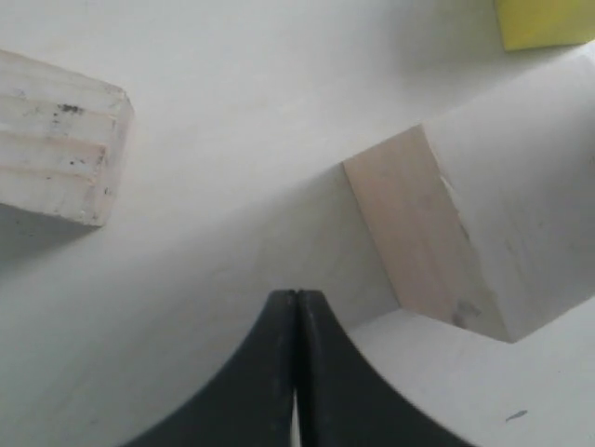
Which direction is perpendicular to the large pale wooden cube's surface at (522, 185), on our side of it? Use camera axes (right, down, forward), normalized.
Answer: (0.24, -0.04, -0.97)
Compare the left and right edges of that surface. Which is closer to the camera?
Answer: left
